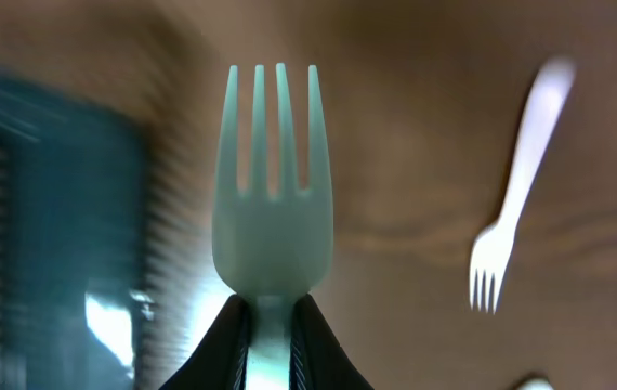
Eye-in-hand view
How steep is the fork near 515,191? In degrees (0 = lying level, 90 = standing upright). 1°.
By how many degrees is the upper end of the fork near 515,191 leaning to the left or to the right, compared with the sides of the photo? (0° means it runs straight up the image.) 20° right.
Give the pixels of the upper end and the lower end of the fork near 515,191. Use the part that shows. 563,58 and 473,309
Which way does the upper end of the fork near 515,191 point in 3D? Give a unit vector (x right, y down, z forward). (0.26, -0.96, -0.10)
